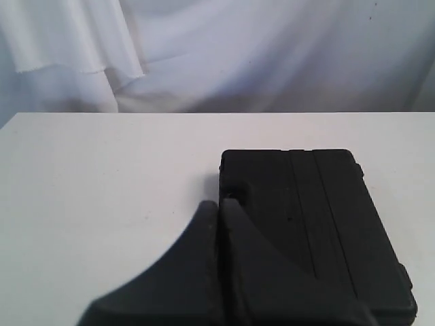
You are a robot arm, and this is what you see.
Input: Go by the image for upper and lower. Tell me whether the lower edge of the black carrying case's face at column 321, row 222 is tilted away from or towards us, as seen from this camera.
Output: Towards
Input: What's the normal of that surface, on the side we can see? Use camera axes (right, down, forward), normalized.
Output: [-0.05, -0.75, -0.66]
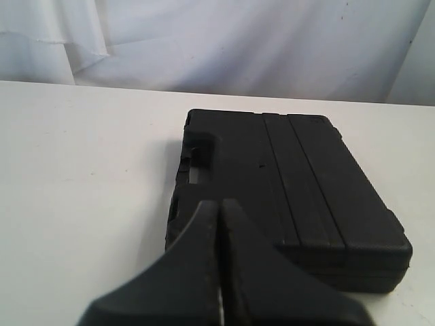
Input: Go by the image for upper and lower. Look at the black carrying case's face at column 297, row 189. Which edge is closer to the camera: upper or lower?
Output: Lower
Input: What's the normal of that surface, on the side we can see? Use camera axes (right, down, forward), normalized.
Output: [0.06, -0.83, -0.55]
